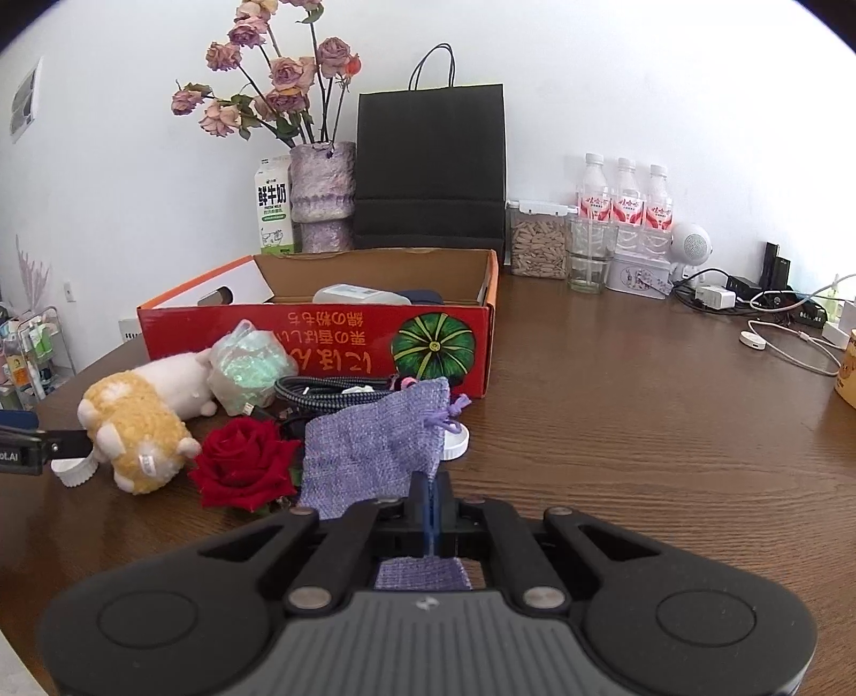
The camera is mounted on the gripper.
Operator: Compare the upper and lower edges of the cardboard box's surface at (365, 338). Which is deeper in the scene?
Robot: Lower.
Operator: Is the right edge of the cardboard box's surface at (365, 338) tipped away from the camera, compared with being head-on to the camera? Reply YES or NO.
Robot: NO
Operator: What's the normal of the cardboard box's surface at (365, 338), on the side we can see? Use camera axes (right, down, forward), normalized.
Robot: [-0.15, 0.43, -0.89]
